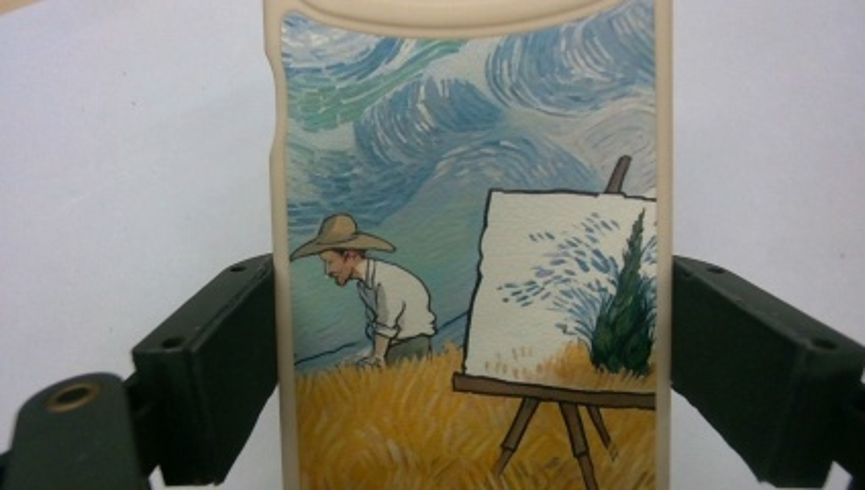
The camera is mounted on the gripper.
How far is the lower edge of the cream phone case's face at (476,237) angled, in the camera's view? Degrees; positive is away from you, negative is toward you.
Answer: 0
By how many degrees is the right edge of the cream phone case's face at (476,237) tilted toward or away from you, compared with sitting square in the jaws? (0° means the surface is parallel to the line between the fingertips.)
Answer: 2° toward
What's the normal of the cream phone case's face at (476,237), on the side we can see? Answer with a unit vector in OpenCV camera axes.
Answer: (-0.04, 0.02, -1.00)
